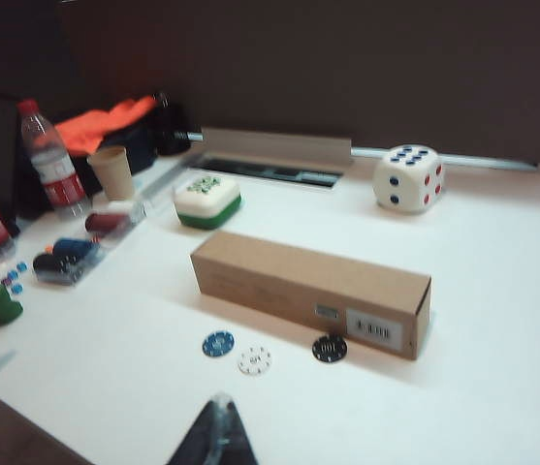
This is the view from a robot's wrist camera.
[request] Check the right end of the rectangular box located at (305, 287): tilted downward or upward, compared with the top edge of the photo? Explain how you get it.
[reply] Ends: right (428, 323); left (191, 254)
Result: Downward.
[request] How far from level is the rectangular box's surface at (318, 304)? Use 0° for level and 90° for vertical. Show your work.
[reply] Normal (right, down, forward): (-0.51, 0.50, -0.70)
Up: (-0.15, -0.82, -0.56)
Result: 87°.
